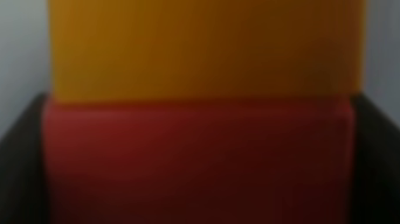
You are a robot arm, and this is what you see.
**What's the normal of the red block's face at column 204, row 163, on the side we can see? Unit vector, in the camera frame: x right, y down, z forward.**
[0.06, 0.48, -0.87]

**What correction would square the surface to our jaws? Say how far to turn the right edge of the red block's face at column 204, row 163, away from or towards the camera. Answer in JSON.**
{"turn": "none", "degrees": 0}

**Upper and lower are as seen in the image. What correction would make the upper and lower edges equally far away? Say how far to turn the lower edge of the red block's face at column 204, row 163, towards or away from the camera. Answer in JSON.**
{"turn": "towards", "degrees": 33}

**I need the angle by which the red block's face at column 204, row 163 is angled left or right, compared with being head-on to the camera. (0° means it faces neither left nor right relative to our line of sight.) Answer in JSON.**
{"direction": "right", "degrees": 4}

